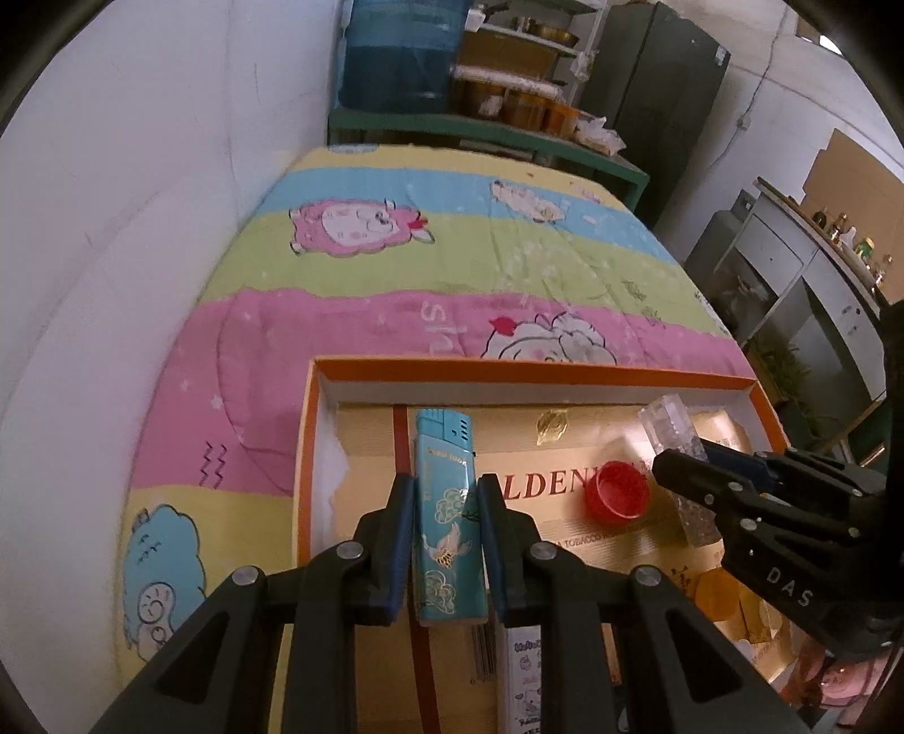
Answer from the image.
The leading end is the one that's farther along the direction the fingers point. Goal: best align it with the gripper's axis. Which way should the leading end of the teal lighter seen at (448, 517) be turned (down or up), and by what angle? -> Turn it 40 degrees down.
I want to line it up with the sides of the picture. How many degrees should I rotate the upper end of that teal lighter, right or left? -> Turn it 2 degrees right.
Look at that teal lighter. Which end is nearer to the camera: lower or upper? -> The lower end.
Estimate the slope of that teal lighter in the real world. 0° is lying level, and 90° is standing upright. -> 1 degree.
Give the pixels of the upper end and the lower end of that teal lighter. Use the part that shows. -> (445, 408) and (452, 624)
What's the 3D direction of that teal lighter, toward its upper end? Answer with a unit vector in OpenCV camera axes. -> x=-0.03, y=-0.78, z=0.63
